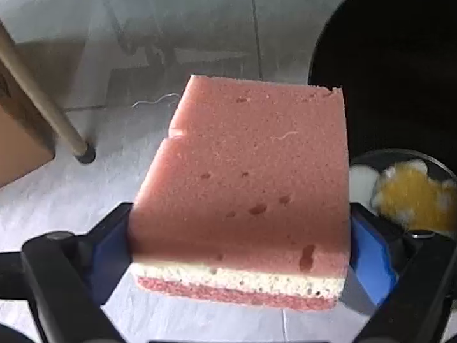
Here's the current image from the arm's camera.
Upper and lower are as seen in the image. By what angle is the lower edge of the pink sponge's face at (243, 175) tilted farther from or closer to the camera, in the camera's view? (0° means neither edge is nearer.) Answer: Closer to the camera by 48°.
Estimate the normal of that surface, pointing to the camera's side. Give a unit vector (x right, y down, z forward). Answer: (-0.01, -0.75, -0.66)
